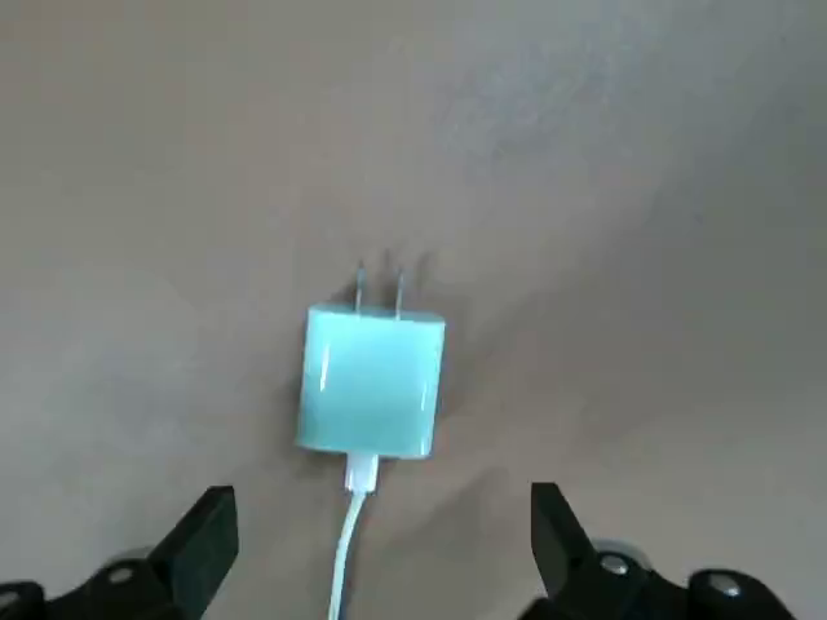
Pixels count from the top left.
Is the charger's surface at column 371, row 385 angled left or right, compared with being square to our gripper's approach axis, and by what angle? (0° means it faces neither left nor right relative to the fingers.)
Right by 2 deg.

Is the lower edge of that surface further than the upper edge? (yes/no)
Yes.

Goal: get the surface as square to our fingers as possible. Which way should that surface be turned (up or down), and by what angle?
0 deg.

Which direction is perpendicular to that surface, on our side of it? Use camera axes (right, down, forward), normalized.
[0.03, 0.12, -0.99]

